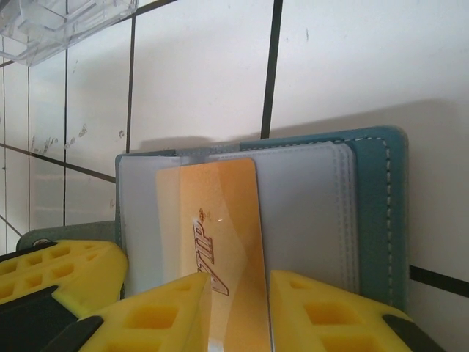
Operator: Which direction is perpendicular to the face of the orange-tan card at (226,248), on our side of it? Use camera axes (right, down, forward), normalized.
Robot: (-0.62, 0.08, -0.78)
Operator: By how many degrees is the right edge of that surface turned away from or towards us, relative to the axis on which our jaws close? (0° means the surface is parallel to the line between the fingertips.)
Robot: 38° towards.
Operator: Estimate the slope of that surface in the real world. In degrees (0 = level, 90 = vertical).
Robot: 3°.
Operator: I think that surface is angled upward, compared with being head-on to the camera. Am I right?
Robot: No.
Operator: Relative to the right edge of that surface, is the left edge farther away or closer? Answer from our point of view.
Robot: Farther away.
